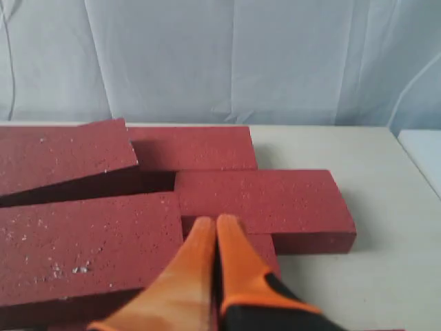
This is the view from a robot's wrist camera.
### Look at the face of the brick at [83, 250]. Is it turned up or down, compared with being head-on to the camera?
up

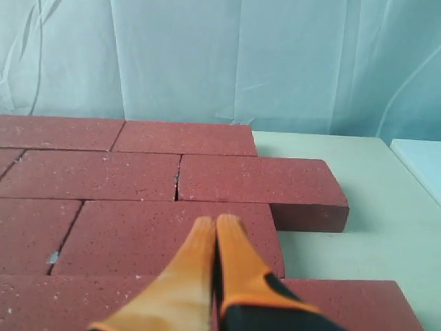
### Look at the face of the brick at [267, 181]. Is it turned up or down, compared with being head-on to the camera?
up

